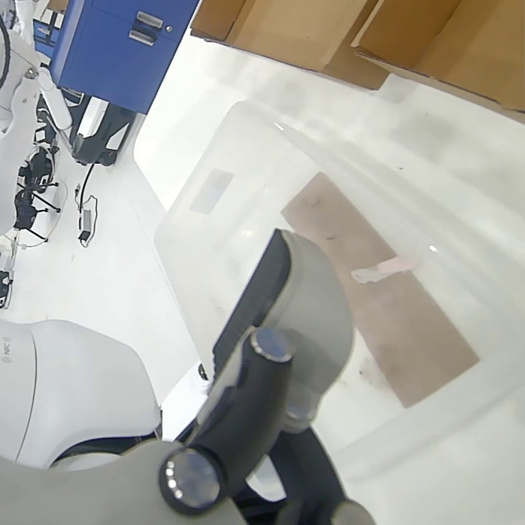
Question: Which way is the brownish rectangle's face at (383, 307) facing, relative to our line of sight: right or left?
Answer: Left

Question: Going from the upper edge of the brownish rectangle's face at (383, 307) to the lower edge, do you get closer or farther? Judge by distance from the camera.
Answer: Closer

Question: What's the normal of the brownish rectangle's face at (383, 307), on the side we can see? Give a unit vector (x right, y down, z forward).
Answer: [-0.68, -0.20, -0.71]

